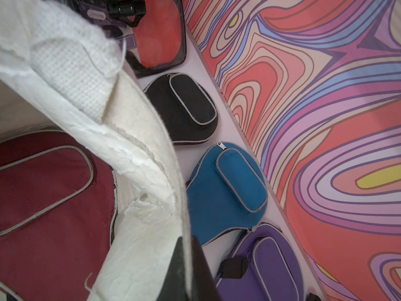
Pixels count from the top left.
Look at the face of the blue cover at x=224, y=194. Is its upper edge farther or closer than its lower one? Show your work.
Normal (right, down, forward): x=0.33, y=-0.34, z=-0.88
Result: Farther
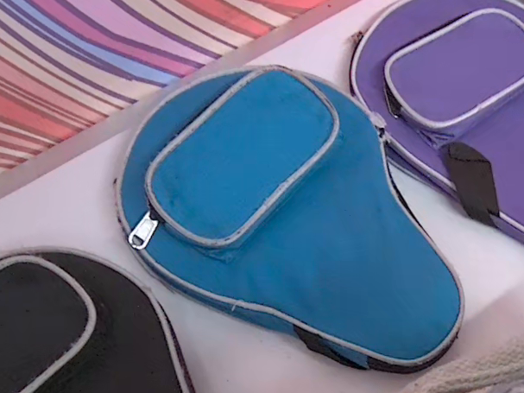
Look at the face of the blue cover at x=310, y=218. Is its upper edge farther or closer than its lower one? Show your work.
Normal (right, down, forward): x=-0.14, y=-0.50, z=-0.85
Result: Farther
